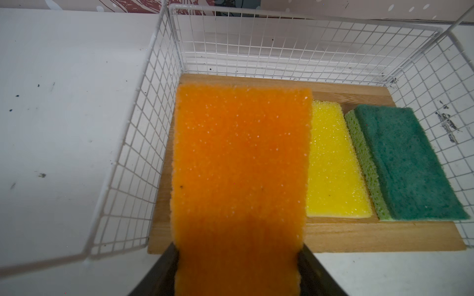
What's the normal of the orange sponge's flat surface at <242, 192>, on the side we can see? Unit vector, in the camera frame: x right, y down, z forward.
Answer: [0.03, -0.03, -1.00]
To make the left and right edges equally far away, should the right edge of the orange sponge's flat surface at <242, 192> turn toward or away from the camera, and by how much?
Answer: Turn it 4 degrees toward the camera
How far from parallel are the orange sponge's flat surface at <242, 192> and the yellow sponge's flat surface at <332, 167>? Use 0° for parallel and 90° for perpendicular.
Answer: 23 degrees
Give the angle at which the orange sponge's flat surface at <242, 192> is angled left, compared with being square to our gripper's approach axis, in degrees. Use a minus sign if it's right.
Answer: -1
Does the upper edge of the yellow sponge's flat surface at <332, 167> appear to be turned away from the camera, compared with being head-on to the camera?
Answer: Yes
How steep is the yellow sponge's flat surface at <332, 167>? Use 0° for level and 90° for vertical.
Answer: 1 degree
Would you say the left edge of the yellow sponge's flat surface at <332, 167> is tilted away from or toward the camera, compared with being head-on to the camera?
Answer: Toward
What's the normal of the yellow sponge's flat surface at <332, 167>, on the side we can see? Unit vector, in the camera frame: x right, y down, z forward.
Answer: [0.08, -0.42, -0.90]
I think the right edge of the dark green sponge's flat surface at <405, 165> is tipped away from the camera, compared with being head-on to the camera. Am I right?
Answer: Yes
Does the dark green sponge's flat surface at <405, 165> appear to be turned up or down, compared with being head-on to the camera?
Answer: Up
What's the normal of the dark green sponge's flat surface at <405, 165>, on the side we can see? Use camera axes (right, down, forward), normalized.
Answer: [0.07, -0.43, -0.90]
